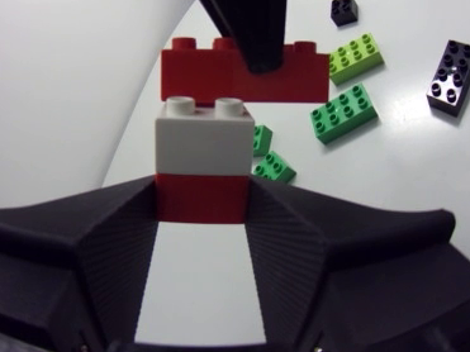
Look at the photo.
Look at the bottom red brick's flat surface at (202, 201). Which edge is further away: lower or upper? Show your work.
Normal (right, down, forward): x=0.13, y=0.33, z=-0.94
Result: lower
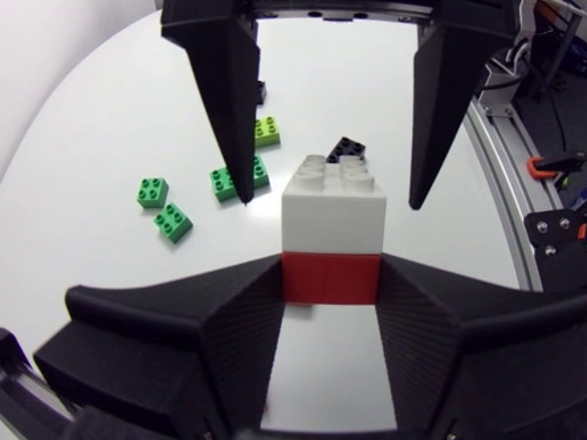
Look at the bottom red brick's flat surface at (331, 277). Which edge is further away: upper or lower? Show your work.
Normal (right, down, forward): x=-0.10, y=0.36, z=-0.93
Result: lower
